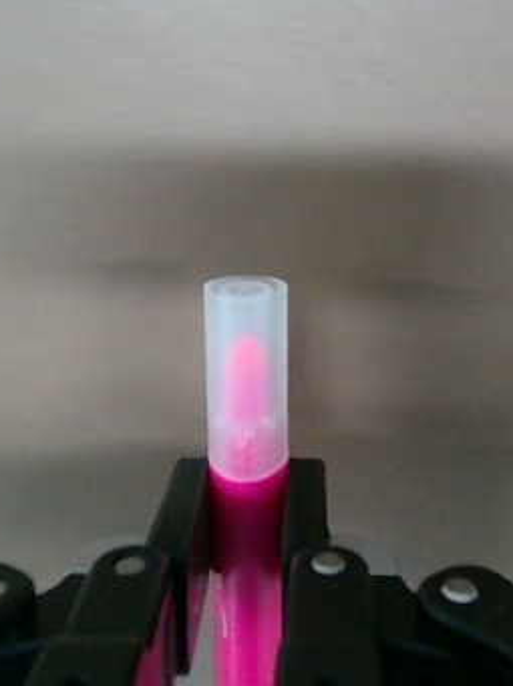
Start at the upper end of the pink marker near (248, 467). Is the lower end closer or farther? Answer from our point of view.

Farther.

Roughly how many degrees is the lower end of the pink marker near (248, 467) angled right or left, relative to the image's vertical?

0 degrees.

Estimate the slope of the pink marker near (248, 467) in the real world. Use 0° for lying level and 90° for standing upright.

9 degrees.

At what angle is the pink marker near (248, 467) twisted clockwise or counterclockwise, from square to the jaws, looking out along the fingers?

Clockwise by 2 degrees.

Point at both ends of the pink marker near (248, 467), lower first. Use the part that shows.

(247, 685) and (250, 278)

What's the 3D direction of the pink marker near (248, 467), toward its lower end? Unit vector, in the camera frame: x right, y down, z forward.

(0.00, 0.97, 0.26)

